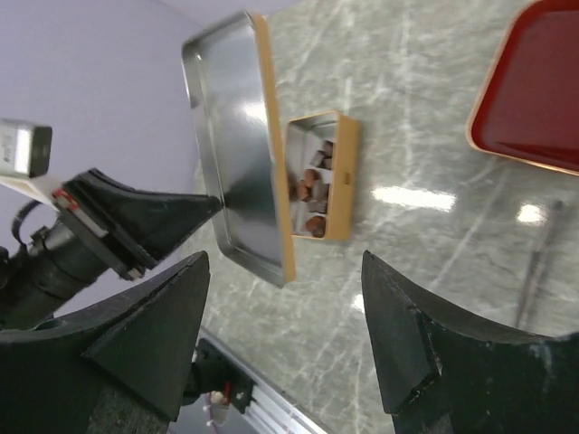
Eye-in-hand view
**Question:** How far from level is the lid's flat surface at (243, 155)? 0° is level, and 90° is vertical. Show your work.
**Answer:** Normal (right, down, forward): x=-0.85, y=0.25, z=-0.47
Up: x=-0.73, y=-0.09, z=-0.68
Result: 24 degrees

